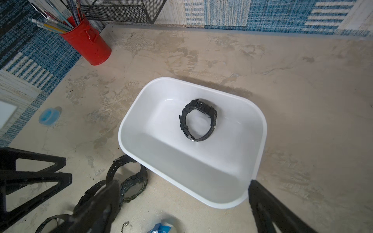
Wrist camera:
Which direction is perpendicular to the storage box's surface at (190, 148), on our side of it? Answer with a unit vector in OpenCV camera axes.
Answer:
(-0.20, -0.42, -0.89)
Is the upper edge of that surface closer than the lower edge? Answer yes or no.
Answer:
no
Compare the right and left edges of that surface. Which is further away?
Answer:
the left edge
